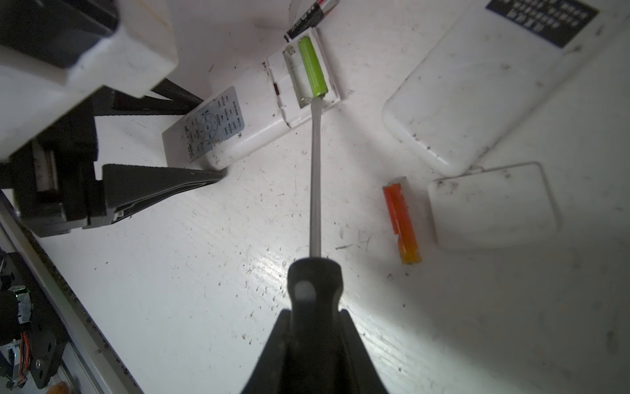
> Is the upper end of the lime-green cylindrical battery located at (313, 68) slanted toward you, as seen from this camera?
No
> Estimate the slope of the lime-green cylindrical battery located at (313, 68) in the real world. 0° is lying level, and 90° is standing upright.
1 degree
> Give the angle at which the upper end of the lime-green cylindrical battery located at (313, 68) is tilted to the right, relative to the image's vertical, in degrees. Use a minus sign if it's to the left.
-19
